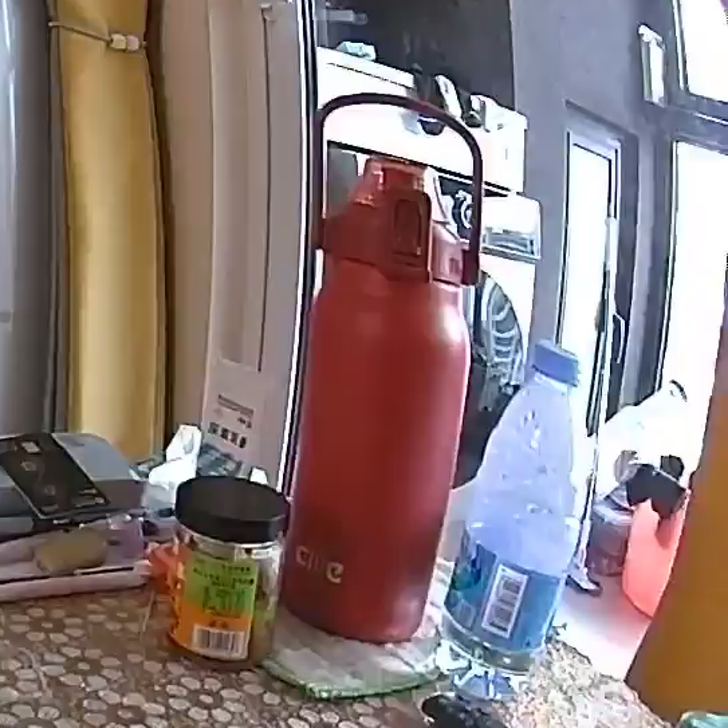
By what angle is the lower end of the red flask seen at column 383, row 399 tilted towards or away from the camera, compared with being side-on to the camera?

away from the camera by 6 deg

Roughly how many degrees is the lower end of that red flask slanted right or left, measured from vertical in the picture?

left by 5 deg

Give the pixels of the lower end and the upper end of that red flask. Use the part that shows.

column 348, row 641 and column 390, row 156

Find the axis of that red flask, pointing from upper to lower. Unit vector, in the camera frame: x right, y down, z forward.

(-0.13, 0.99, 0.08)

